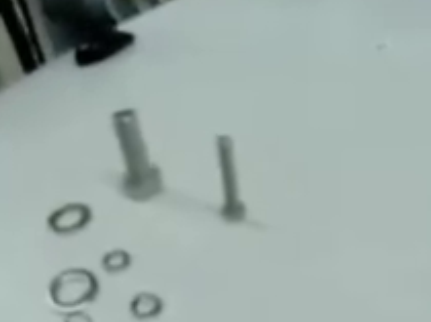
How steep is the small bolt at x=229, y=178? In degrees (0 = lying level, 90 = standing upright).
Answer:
87°
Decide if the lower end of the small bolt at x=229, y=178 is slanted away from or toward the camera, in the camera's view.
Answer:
away from the camera
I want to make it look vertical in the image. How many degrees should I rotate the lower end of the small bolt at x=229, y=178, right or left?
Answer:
turn it left by 8°
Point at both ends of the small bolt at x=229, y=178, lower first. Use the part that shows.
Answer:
x=234, y=221 and x=222, y=135
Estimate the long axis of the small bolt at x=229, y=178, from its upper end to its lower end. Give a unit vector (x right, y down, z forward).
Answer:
[0.14, 0.85, 0.51]
